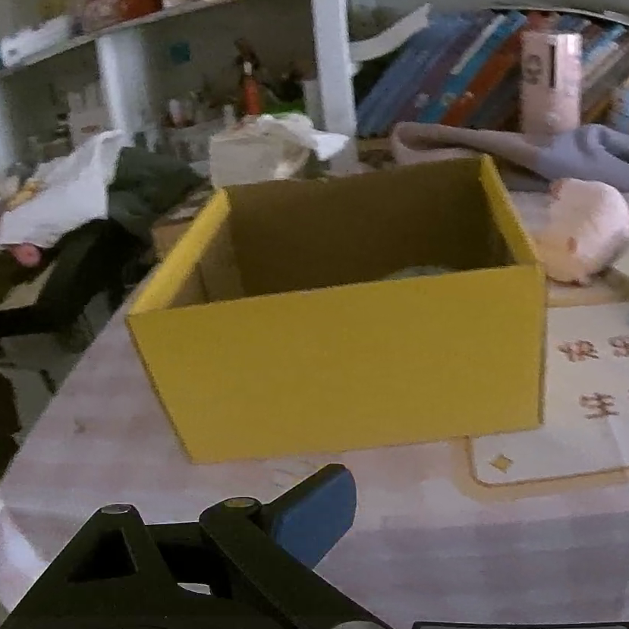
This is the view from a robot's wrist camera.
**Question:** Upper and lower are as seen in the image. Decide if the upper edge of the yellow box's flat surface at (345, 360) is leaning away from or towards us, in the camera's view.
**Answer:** Towards.

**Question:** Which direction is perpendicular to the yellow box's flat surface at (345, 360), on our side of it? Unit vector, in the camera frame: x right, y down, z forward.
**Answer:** (-0.10, 0.54, -0.84)

